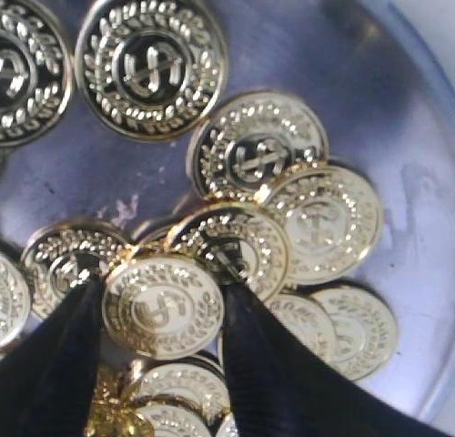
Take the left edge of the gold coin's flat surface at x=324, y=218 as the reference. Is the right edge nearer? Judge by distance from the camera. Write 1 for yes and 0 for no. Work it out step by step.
Normal (right, down, forward): (0.17, 0.39, -0.91)
Result: 0
